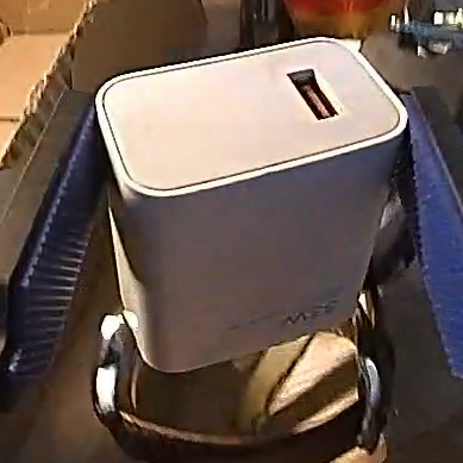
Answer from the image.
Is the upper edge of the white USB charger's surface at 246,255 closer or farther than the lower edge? closer
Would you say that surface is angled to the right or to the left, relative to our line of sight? right
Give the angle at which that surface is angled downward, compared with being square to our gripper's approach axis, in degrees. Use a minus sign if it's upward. 2
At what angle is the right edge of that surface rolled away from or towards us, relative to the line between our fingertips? away by 16 degrees
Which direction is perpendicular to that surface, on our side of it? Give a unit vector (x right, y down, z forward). x=0.27, y=0.65, z=-0.71
